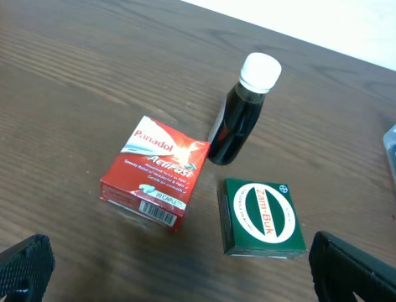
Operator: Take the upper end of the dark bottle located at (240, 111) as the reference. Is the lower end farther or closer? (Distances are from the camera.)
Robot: Farther.
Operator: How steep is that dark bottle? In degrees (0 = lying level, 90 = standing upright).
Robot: 80 deg.
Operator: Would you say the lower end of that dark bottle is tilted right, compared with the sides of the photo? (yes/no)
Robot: No.
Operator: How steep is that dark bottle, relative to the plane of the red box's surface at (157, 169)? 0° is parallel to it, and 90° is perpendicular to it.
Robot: 80 deg.
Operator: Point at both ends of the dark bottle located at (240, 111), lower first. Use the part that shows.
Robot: (215, 163) and (266, 54)
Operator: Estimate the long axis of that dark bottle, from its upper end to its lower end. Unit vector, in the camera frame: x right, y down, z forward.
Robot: x=-0.29, y=0.74, z=0.61
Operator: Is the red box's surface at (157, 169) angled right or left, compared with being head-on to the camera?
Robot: Right.
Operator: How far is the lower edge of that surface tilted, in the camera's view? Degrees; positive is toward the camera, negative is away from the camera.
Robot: 35
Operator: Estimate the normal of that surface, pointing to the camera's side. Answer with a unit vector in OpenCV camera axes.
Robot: x=0.27, y=-0.62, z=-0.74
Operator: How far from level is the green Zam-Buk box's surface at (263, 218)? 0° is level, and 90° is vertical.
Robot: 1 deg.
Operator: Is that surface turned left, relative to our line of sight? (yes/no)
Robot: No.
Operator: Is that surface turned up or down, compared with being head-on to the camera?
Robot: Up.
